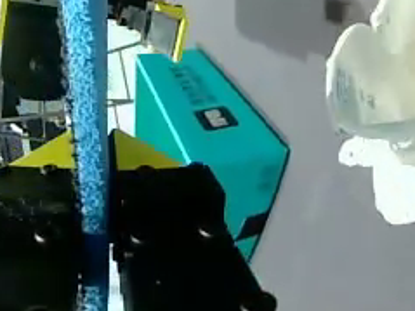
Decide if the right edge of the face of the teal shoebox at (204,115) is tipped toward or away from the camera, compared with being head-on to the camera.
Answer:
away from the camera
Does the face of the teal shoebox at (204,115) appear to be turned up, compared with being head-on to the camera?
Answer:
yes
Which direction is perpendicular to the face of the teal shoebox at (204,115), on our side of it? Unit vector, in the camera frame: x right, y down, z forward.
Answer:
(0.10, -0.76, -0.65)
